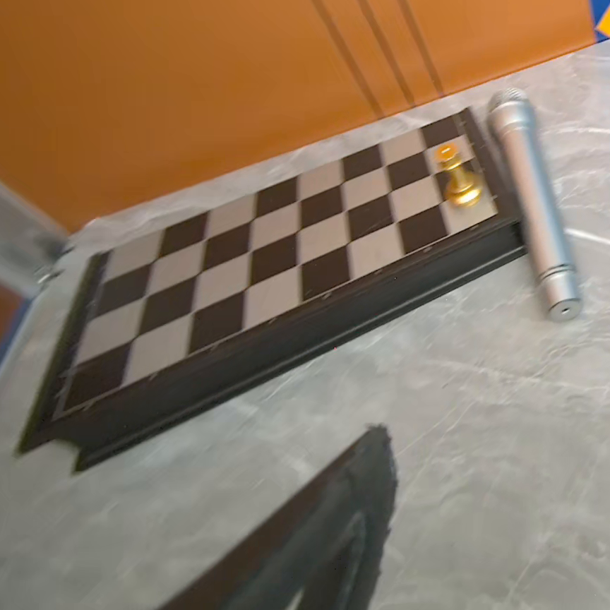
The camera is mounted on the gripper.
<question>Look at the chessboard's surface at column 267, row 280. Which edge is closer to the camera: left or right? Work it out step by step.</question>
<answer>Normal (right, down, forward): x=-0.52, y=-0.55, z=-0.66
Result: the right edge</answer>
